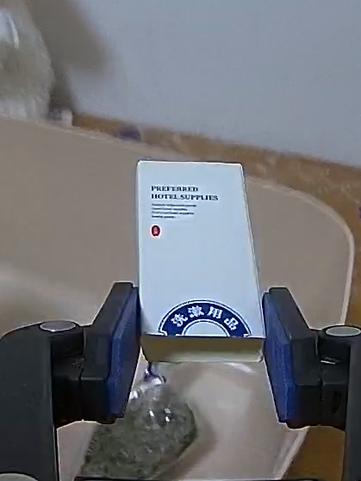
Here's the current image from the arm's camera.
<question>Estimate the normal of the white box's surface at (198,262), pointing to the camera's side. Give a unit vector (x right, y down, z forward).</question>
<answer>[0.03, -0.60, -0.80]</answer>
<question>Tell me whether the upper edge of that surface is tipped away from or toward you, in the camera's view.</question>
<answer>Away.</answer>
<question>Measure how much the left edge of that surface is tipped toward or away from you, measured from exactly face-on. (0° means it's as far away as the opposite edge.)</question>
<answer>4 deg toward.</answer>
